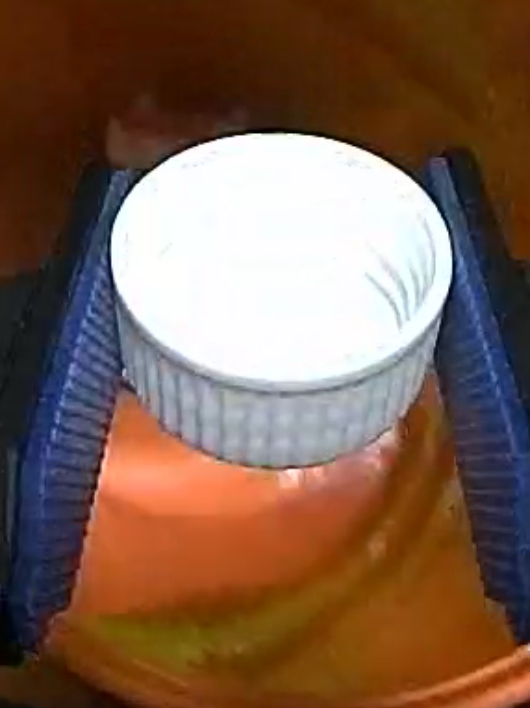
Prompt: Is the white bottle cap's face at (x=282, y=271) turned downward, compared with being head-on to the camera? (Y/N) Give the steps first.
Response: Normal (right, down, forward): x=0.04, y=-0.52, z=-0.85
Result: N

